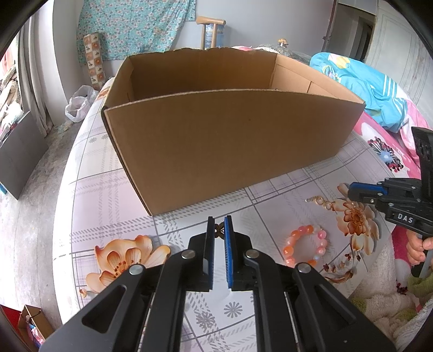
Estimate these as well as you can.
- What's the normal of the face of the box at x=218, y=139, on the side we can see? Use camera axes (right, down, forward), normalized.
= [0.37, 0.76, -0.53]
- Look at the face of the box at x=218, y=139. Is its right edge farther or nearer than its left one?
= Farther.
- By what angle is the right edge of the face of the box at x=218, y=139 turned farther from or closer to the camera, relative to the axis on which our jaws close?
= Farther by 22°.
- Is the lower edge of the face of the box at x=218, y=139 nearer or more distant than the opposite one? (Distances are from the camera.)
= More distant.
